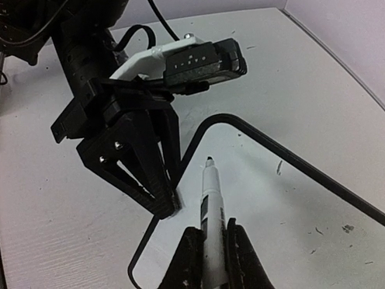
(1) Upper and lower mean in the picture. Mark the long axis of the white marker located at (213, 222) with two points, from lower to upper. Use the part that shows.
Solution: (214, 288) and (211, 157)
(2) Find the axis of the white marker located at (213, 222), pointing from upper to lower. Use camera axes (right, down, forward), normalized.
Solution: x=-0.05, y=0.47, z=-0.88
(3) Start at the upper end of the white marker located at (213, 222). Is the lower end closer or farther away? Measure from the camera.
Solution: closer
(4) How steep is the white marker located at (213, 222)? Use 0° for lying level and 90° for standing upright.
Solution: 28 deg
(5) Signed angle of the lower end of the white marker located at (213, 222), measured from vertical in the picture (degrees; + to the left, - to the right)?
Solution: -2
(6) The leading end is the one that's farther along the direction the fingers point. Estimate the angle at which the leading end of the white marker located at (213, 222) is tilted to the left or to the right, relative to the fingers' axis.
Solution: 1 deg left
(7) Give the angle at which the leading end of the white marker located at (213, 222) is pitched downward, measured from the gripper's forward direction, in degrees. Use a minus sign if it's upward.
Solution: 7
